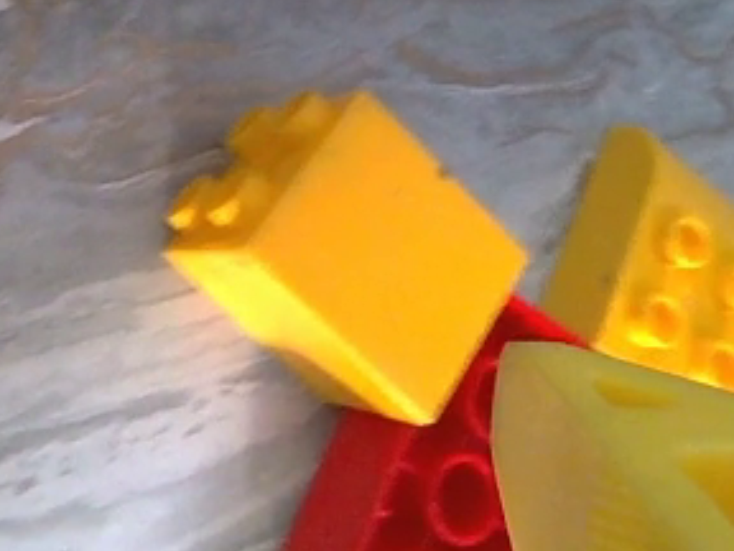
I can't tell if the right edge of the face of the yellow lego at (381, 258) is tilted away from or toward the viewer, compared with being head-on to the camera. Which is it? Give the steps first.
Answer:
Normal (right, down, forward): [0.52, 0.00, -0.85]
Result: away
